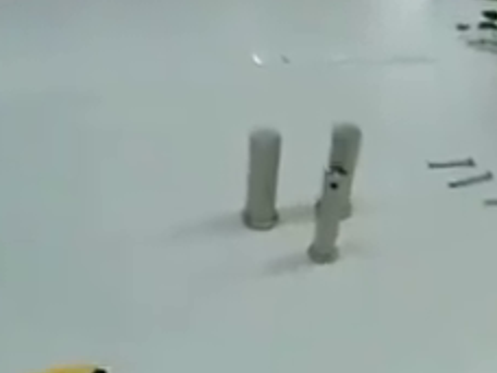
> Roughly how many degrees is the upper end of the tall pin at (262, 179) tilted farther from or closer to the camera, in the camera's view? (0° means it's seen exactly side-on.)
Closer by 34 deg
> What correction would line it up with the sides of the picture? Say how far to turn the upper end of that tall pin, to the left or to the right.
Turn it left by 4 deg
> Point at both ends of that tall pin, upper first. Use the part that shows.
(266, 129) and (259, 230)
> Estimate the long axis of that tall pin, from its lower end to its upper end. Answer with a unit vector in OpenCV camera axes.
(0.05, -0.83, -0.56)
